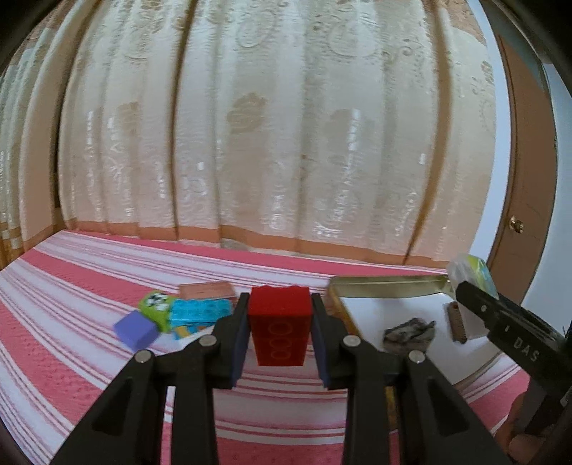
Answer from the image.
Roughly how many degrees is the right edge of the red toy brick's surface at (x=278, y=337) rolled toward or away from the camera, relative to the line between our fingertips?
2° toward

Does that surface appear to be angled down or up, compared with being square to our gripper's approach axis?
Down

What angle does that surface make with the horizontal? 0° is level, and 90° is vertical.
82°

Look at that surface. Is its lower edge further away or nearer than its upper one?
Further away

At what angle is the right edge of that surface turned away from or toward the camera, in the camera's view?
2° toward

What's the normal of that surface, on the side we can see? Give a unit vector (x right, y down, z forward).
(0.00, 0.46, -0.89)

